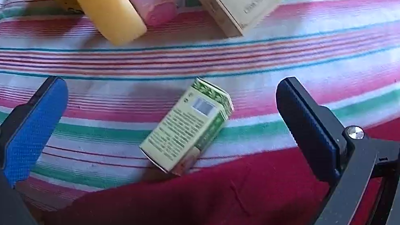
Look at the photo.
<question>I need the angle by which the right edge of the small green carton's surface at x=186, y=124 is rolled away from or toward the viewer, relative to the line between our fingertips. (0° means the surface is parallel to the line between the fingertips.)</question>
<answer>17° toward</answer>
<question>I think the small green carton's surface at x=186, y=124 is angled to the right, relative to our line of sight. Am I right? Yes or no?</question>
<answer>No</answer>
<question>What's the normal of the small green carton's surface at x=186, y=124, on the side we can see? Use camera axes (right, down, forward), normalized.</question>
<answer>[-0.20, -0.30, -0.93]</answer>
